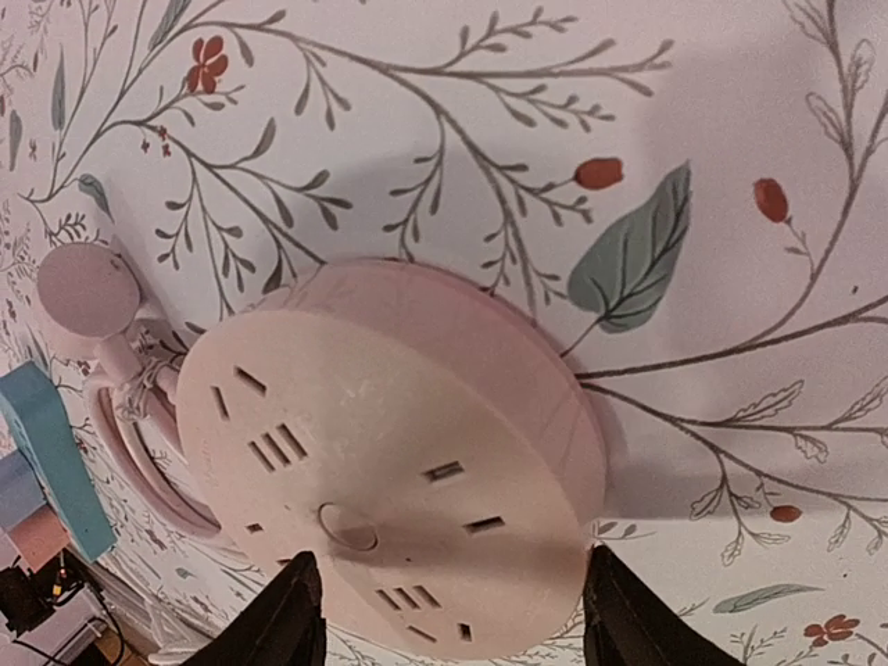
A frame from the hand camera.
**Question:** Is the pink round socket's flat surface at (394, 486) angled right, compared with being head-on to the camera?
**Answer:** No.

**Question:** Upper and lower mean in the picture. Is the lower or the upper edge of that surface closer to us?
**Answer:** Upper.

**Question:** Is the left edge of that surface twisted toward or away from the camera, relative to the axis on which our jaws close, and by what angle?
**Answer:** 19° away.

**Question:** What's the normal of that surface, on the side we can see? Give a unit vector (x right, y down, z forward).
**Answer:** (-0.33, 0.37, -0.87)

